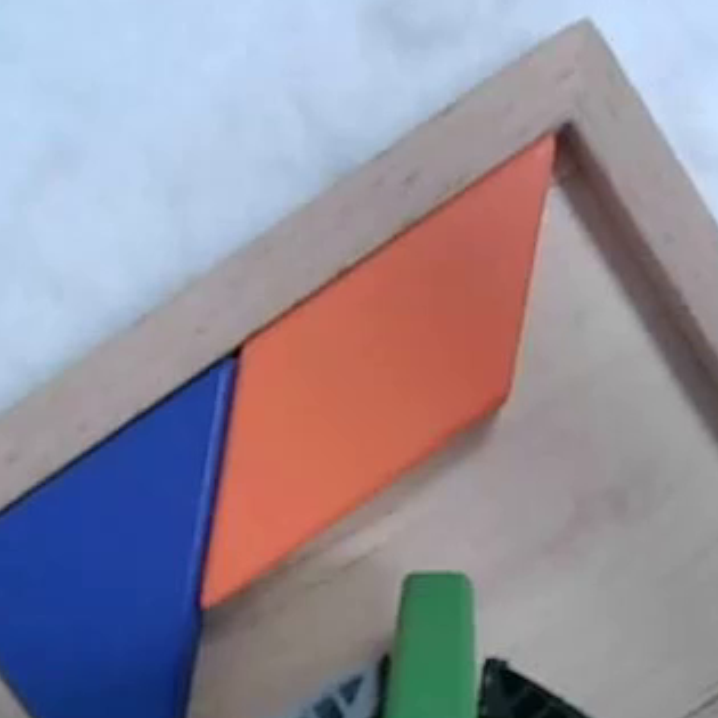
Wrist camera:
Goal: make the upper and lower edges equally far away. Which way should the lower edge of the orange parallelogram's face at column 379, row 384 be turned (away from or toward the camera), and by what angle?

turn it 5 deg away from the camera

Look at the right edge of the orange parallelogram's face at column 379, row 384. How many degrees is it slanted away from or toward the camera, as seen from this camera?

1 deg toward

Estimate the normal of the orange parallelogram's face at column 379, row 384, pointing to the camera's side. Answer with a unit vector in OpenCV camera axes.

(-0.04, -0.11, -0.99)

